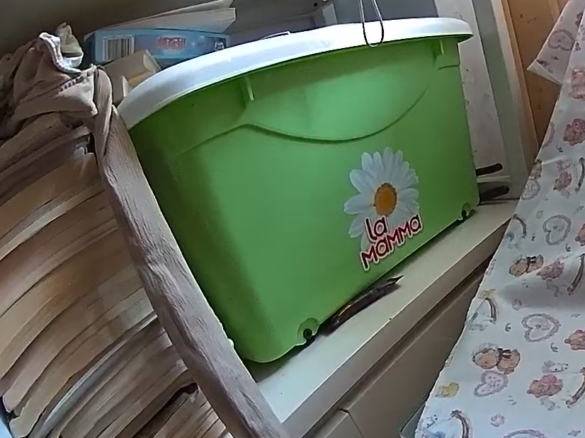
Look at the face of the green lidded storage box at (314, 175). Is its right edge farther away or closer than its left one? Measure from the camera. farther away
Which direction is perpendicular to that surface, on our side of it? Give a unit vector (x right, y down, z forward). x=0.56, y=0.05, z=-0.83
